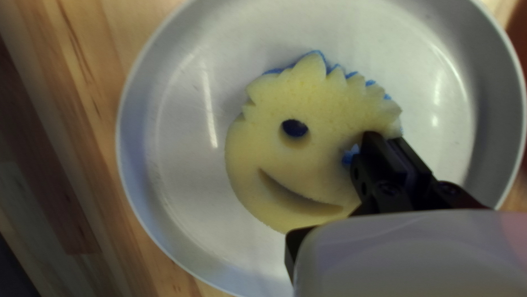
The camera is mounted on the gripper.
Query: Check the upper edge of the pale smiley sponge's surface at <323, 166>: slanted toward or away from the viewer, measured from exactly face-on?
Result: Toward the viewer
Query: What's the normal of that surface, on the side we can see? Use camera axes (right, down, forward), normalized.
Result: x=-0.20, y=0.34, z=-0.92
